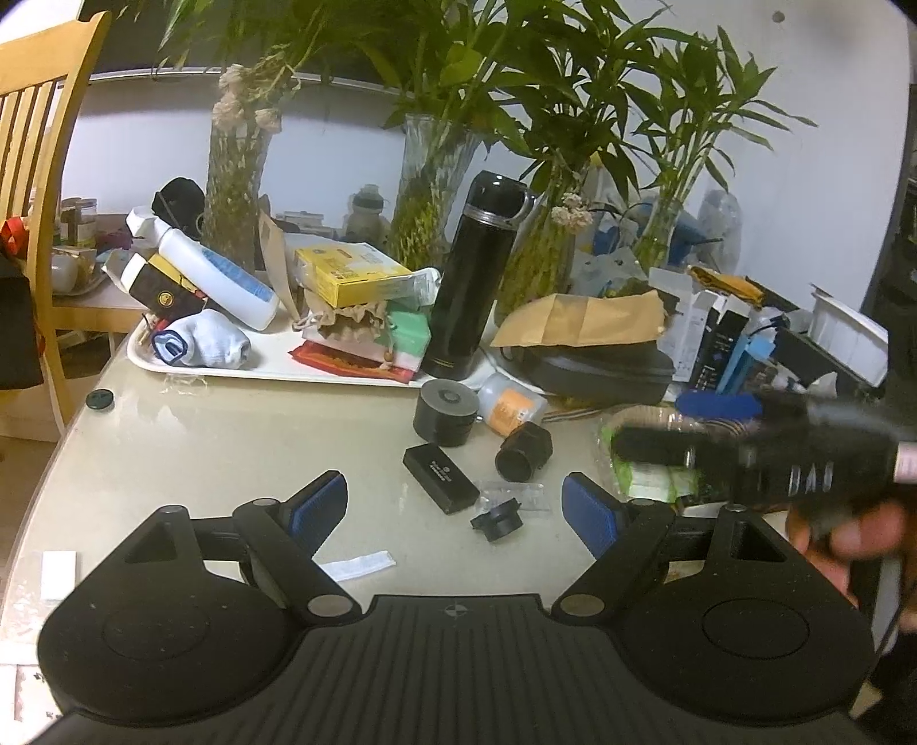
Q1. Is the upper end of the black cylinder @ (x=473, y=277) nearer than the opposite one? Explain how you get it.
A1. Ends: upper (x=505, y=177); lower (x=442, y=378)
Axis, lower to upper (right, down, forward): [0.27, -0.83, -0.48]
Result: yes

